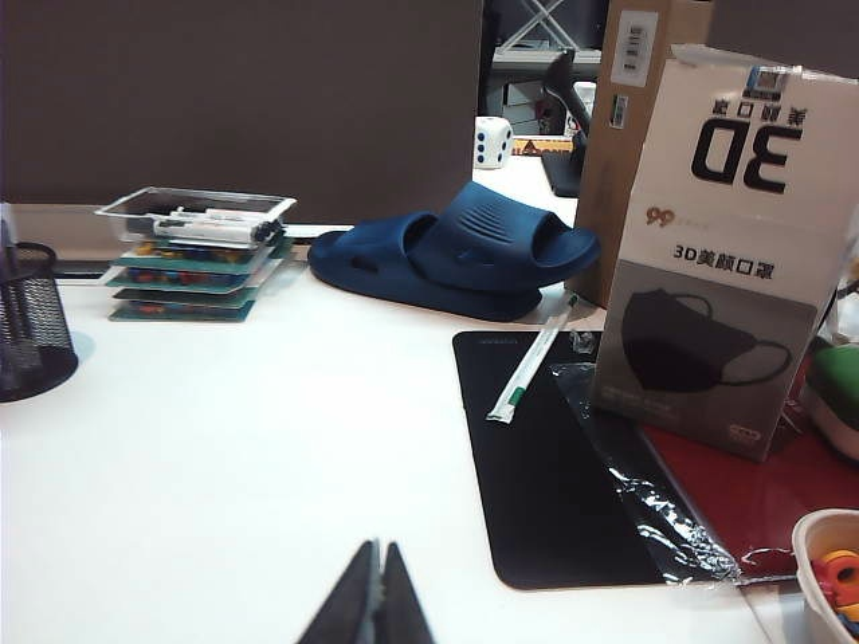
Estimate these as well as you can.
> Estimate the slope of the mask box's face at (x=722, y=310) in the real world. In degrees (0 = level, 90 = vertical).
89 deg
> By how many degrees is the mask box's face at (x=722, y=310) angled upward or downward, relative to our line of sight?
22 deg downward
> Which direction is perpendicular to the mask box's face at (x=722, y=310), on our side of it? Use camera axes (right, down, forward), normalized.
[-0.53, 0.38, -0.76]
